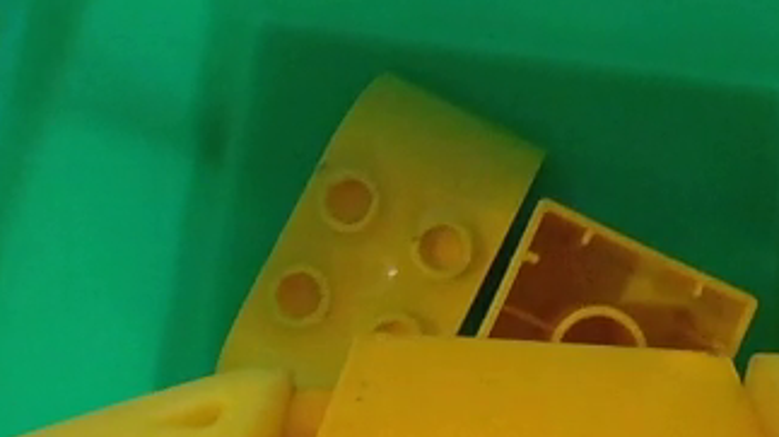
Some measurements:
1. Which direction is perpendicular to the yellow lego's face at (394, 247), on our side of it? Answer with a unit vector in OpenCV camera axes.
x=-0.14, y=-0.12, z=-0.98
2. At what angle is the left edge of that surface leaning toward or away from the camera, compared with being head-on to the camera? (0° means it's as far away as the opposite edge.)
Away by 8°
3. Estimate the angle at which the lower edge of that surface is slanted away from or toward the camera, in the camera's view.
Toward by 5°
